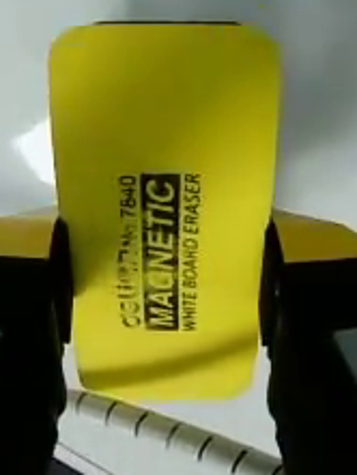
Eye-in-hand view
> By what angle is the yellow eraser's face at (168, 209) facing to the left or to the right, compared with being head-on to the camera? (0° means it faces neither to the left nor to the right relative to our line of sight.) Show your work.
Normal (right, down, forward): [0.00, 0.45, -0.89]
Result: 2 degrees left
